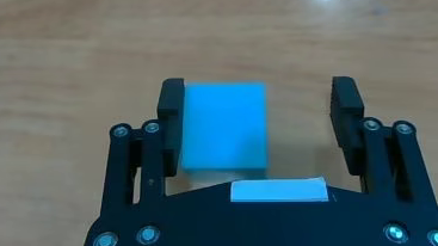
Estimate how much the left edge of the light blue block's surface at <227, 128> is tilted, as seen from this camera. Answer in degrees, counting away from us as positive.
6
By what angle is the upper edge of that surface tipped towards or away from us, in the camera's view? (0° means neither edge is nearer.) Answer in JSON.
{"direction": "away", "degrees": 14}
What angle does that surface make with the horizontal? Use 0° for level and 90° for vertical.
2 degrees
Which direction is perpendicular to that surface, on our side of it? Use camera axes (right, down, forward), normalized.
x=-0.11, y=-0.26, z=-0.96
